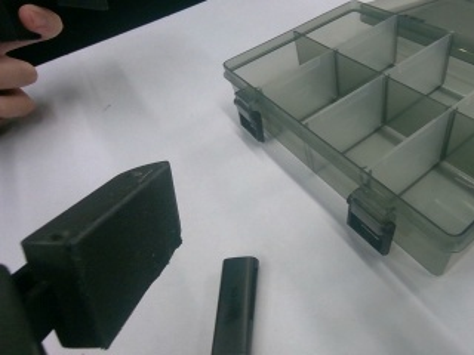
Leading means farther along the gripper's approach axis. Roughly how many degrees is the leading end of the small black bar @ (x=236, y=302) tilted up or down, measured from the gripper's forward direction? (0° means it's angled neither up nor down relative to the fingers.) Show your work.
Ends: upper (x=241, y=256); lower (x=231, y=354)
Axis, lower to upper (right, down, forward): x=0.10, y=-0.79, z=0.60
Fingers: x=0.22, y=-0.31, z=0.93
Result: up by 35°

